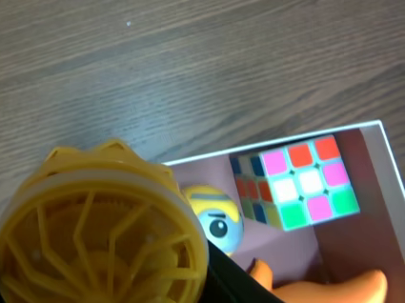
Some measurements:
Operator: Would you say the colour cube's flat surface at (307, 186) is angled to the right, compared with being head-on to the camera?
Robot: yes
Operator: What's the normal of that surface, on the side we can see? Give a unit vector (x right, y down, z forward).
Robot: [0.27, -0.09, -0.96]
